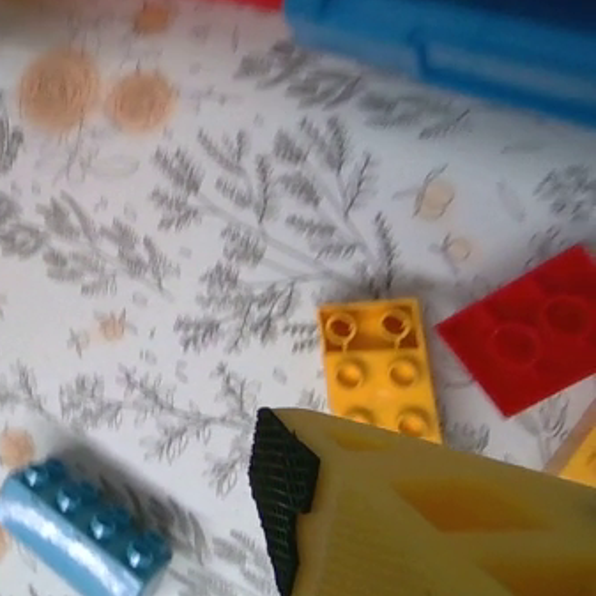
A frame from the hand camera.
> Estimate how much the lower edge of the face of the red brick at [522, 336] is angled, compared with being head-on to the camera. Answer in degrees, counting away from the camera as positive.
-4
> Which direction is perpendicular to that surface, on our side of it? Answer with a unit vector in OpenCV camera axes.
(-0.20, -0.10, -0.97)
